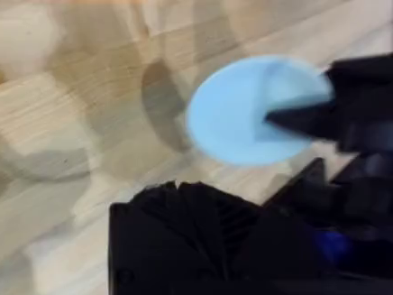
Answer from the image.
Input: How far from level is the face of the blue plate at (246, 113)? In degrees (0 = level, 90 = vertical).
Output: 54 deg.
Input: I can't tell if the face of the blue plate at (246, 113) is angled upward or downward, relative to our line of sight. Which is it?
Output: Down.
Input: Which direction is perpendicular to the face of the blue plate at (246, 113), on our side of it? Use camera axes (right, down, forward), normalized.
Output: x=0.02, y=0.58, z=-0.81
